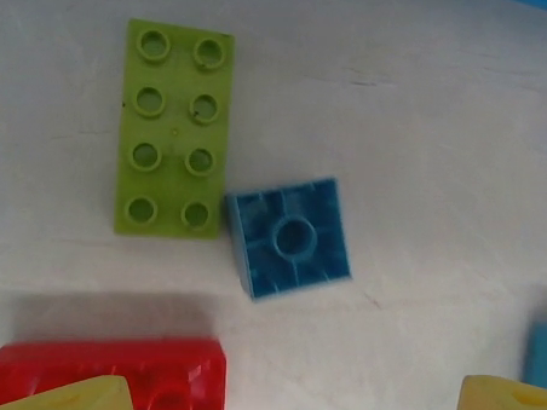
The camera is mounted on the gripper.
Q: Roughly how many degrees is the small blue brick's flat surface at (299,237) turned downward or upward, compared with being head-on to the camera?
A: 5° downward.
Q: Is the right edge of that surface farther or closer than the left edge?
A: Farther.
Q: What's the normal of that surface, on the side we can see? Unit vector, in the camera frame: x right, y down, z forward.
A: [0.17, 0.02, -0.99]
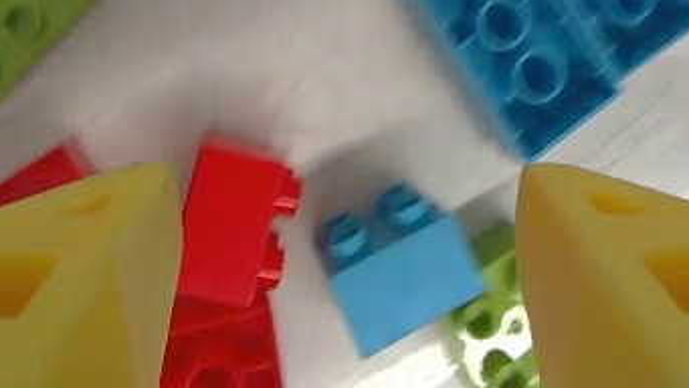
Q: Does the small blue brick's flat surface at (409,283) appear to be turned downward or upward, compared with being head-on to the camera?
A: Downward.
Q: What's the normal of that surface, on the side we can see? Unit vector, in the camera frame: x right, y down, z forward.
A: [0.15, 0.18, -0.97]
